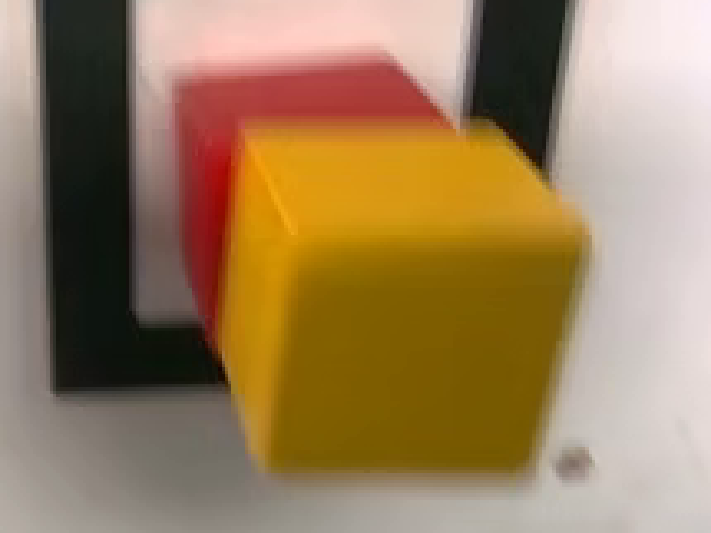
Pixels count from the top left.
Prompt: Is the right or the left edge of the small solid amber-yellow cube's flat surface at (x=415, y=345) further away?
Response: Right

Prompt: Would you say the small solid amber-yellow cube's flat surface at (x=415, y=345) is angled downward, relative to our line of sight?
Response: Yes

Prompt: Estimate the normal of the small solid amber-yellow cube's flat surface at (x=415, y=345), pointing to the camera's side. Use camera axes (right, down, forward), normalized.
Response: x=0.25, y=0.44, z=-0.86

